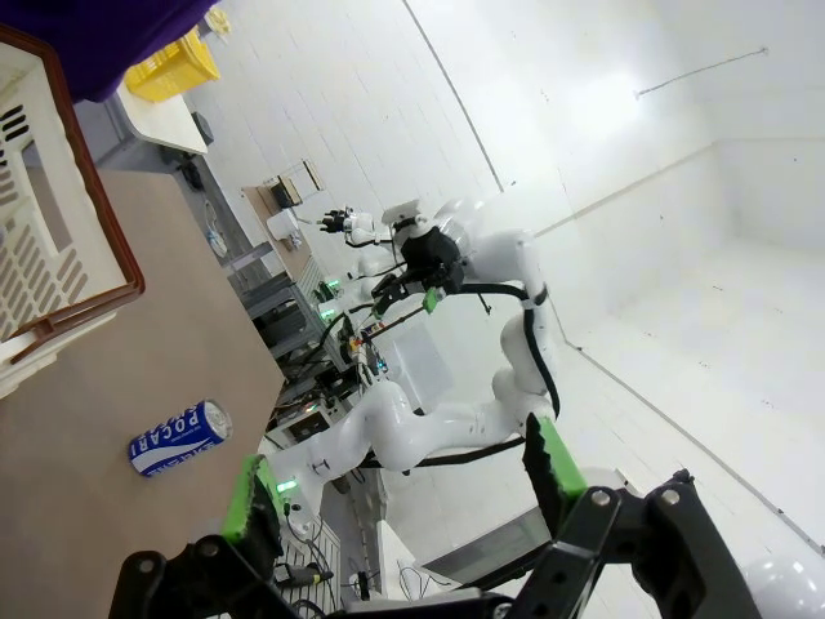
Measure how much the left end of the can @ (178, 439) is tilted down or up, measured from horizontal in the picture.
27° down
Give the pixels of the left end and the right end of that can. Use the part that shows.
(130, 463) and (227, 414)
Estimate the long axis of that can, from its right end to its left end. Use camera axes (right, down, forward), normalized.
[-0.89, 0.45, 0.02]
